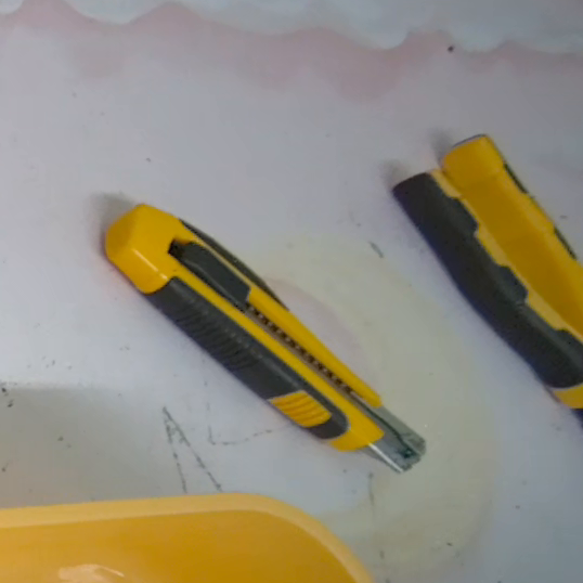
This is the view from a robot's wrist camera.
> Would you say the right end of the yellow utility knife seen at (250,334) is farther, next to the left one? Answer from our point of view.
Yep.
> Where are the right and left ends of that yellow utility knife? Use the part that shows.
(402,472) and (121,216)
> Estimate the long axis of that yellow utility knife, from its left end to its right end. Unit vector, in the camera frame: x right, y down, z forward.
[0.58, 0.69, 0.43]
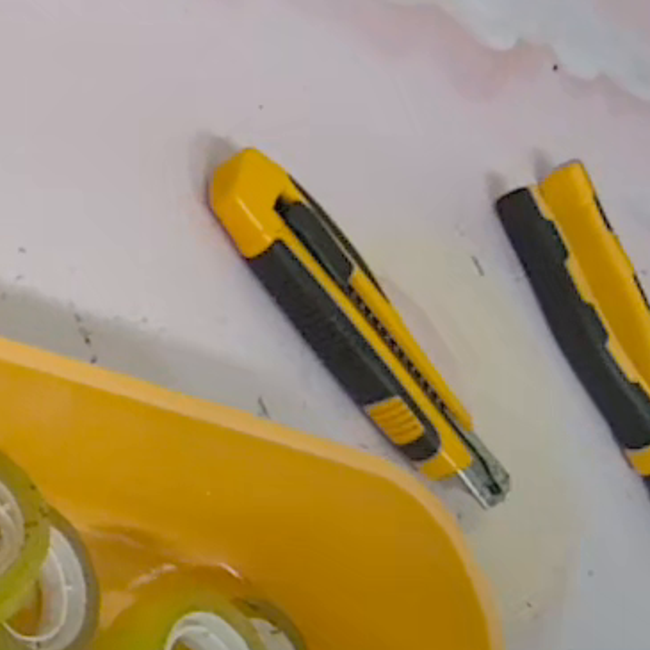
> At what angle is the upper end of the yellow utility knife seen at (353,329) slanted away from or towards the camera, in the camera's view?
Towards by 20 degrees.
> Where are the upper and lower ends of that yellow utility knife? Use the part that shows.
(229,158) and (485,510)
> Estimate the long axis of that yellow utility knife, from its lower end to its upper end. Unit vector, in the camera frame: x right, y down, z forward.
[-0.55, -0.77, -0.32]
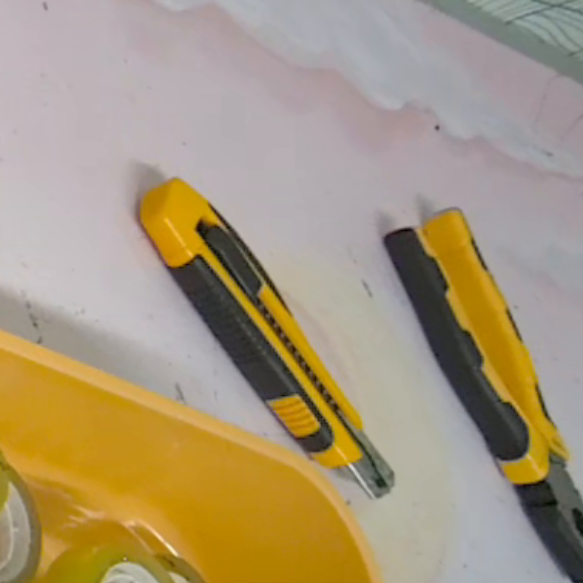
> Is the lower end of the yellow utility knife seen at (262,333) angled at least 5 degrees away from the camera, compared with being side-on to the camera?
Yep.
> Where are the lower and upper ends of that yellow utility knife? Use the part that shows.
(375,499) and (159,184)
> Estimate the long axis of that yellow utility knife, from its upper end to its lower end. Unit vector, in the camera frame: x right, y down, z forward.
[0.49, 0.80, 0.35]
